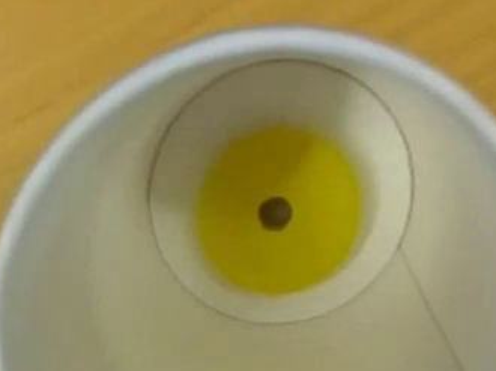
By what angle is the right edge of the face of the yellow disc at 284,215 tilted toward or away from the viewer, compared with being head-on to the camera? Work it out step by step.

Normal (right, down, forward): x=-0.12, y=0.19, z=-0.97
Result: 5 degrees toward

